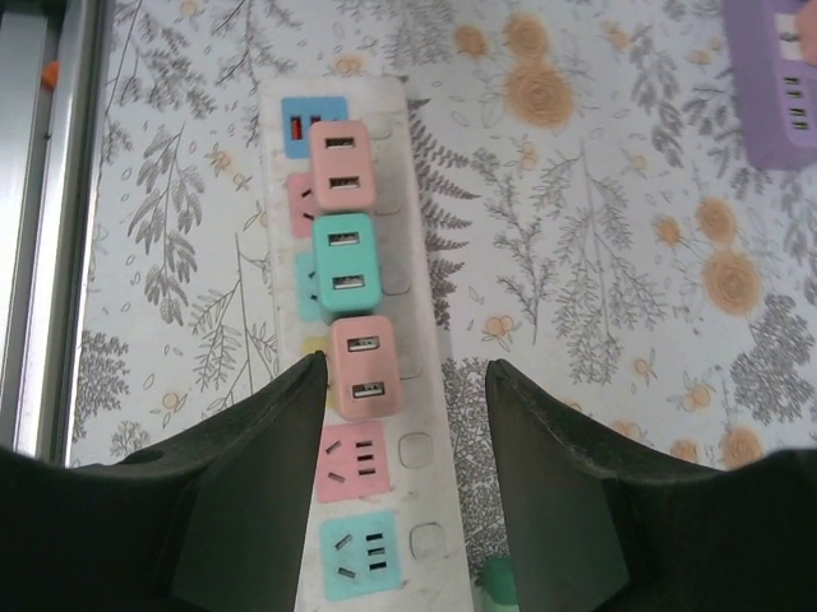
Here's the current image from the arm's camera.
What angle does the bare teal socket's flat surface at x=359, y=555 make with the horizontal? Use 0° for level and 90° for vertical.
0 degrees

